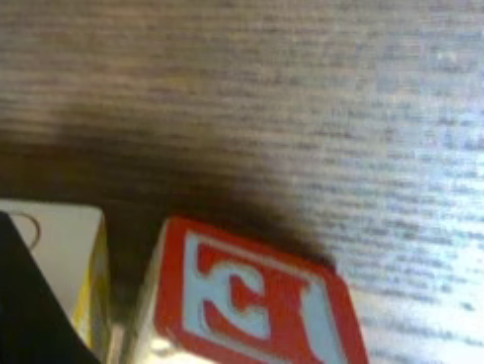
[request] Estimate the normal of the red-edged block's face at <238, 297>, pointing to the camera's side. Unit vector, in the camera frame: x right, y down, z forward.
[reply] x=0.34, y=-0.80, z=-0.50
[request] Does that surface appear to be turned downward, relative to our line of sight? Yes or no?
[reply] no
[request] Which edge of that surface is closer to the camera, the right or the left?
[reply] left
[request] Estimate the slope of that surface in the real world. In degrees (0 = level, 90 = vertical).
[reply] 90 degrees
